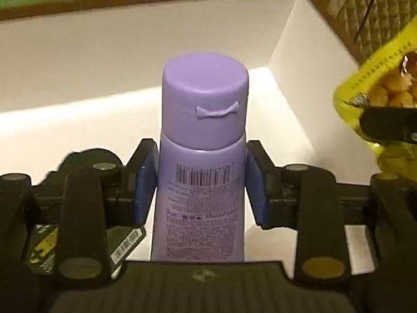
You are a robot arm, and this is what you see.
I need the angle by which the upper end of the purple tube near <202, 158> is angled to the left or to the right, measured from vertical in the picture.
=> 4 degrees right
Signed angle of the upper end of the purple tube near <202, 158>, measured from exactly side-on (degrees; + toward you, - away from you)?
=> 24
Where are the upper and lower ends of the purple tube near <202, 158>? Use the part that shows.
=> <209, 53> and <195, 263>
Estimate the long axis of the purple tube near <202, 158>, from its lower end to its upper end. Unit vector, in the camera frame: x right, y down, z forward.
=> x=0.07, y=-0.92, z=-0.38
